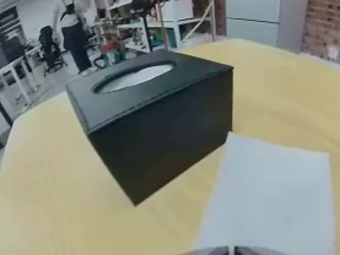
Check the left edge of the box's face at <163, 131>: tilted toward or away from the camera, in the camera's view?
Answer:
toward
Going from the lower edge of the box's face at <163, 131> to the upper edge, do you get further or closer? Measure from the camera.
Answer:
closer
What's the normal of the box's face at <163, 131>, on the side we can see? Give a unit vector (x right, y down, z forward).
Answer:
x=0.51, y=0.38, z=-0.78
